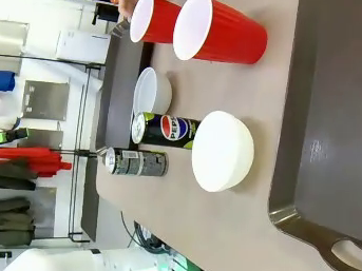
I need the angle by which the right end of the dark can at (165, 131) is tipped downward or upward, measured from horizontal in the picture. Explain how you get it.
Ends: right (198, 135); left (131, 127)
Result: 7° downward.
